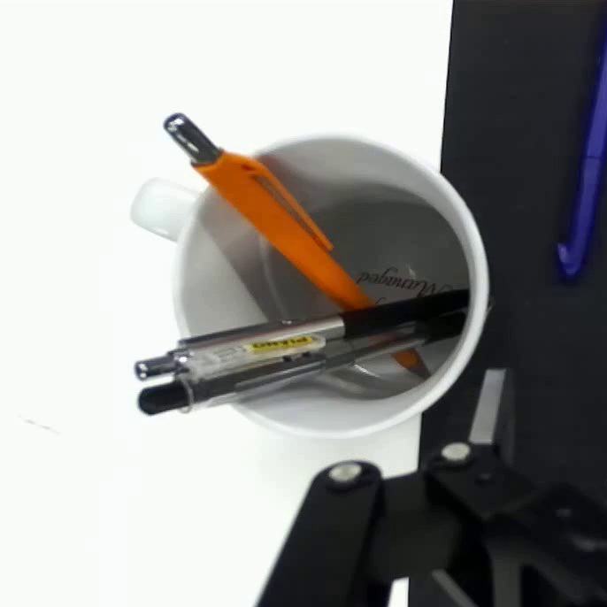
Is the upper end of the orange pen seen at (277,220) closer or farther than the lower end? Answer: Closer.
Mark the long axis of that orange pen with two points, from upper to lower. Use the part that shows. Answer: (173,114) and (365,310)
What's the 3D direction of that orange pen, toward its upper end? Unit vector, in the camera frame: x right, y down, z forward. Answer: x=-0.56, y=-0.55, z=-0.62
